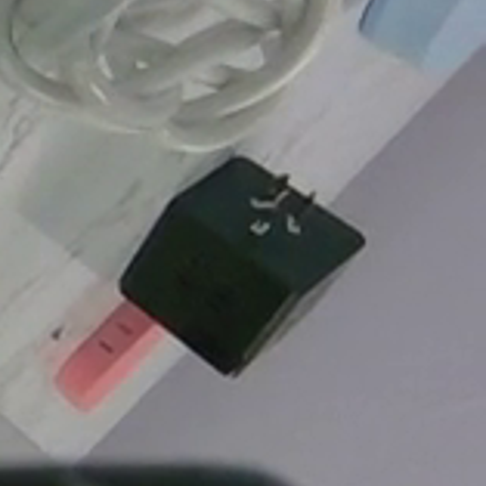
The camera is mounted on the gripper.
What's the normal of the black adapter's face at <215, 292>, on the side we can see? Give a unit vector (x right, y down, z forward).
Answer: x=-0.43, y=0.38, z=-0.82
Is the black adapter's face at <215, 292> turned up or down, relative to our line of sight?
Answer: down
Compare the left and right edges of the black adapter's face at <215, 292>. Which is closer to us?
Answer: the right edge
